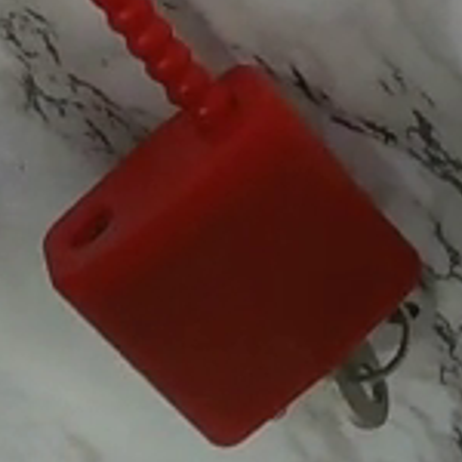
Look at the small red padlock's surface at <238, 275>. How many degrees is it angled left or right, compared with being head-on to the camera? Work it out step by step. Normal (right, down, forward): (0.16, 0.49, -0.85)
Result: 11° right.
